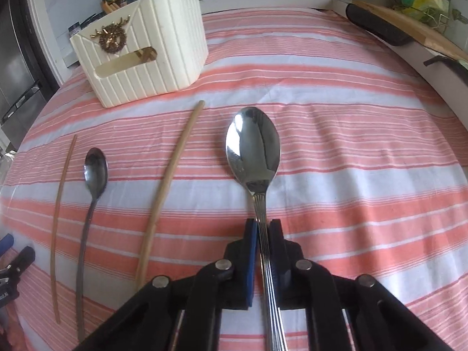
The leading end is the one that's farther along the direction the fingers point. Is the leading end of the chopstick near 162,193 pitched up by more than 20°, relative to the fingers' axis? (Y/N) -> Y
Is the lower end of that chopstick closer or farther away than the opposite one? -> Closer
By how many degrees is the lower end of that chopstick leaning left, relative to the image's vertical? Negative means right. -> 19
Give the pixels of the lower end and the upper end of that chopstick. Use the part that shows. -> 137,290 and 201,99
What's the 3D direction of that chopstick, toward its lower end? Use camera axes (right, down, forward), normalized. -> x=-0.18, y=0.85, z=-0.50
